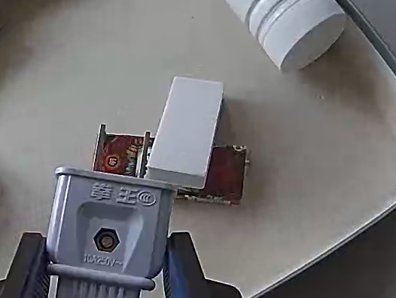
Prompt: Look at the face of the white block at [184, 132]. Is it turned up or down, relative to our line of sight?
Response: Up.

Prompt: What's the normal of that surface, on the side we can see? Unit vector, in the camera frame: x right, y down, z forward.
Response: (-0.01, -0.60, -0.80)

